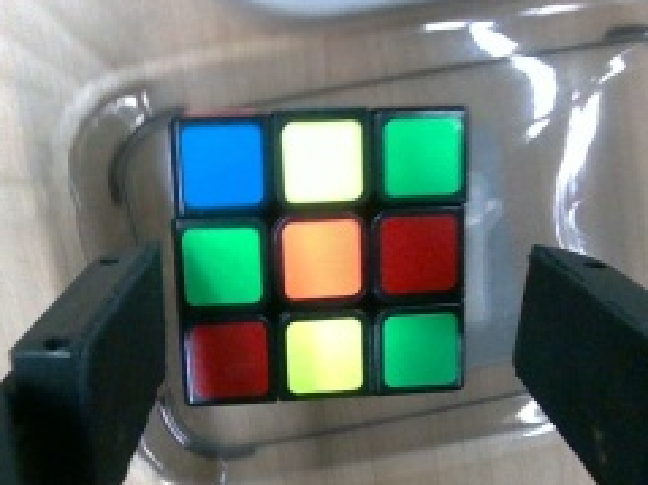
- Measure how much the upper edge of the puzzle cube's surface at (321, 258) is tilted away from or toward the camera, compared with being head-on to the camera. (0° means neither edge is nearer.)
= toward by 7°
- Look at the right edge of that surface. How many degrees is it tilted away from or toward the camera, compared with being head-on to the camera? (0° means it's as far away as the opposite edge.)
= away by 3°
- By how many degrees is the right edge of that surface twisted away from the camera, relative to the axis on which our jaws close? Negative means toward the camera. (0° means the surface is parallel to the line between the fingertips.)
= -1
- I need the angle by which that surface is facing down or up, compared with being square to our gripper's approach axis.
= up by 11°
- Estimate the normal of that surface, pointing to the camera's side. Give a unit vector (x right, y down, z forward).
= (0.05, 0.09, -0.99)
